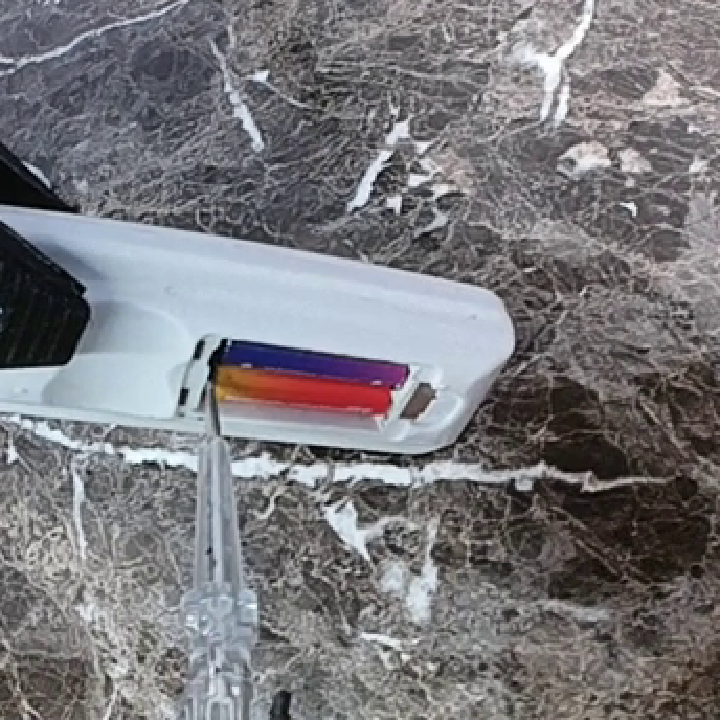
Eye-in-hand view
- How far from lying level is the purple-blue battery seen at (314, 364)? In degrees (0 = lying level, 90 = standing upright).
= 47 degrees
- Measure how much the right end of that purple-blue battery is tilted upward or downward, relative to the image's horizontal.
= 8 degrees downward
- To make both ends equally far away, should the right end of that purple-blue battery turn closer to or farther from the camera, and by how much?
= turn it 19 degrees closer to the camera
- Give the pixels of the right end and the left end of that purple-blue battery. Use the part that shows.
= (408, 377) and (219, 351)
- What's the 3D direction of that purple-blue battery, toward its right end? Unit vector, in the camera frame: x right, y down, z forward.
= [0.91, 0.13, 0.38]
